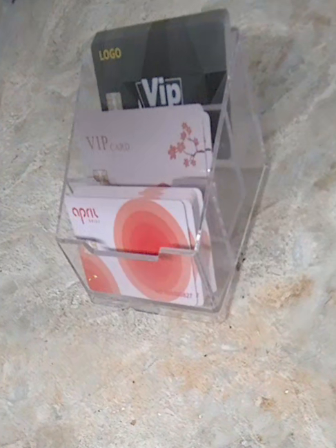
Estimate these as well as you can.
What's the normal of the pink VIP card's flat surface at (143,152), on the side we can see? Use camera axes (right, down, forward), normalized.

[-0.56, 0.00, -0.83]

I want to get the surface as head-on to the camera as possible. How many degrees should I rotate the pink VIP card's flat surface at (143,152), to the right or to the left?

turn it to the right by 36°

